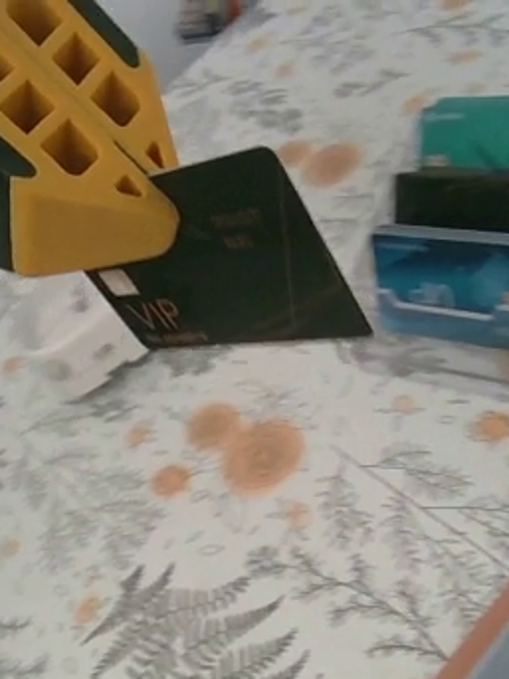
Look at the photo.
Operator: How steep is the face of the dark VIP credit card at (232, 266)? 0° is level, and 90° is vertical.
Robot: 80 degrees.
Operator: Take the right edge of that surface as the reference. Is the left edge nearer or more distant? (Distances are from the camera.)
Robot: More distant.
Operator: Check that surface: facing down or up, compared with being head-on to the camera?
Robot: Down.
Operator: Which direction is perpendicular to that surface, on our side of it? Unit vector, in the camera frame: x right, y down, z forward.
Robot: [-0.43, 0.67, -0.61]
